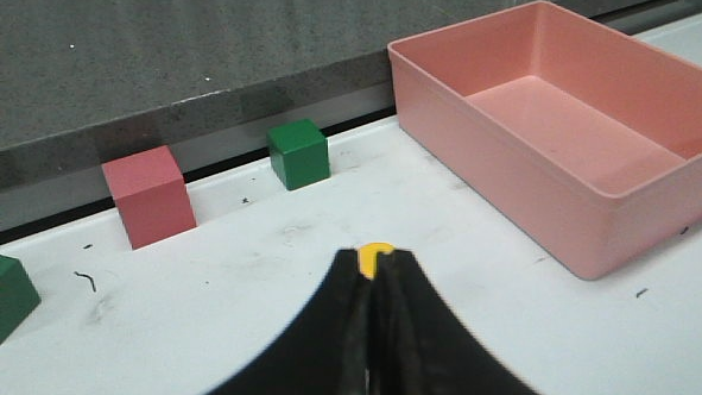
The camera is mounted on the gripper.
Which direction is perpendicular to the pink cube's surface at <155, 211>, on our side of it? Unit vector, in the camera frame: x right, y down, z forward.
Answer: (0.48, 0.54, -0.69)
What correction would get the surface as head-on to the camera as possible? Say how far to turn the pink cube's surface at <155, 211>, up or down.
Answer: Turn it up by 35°.
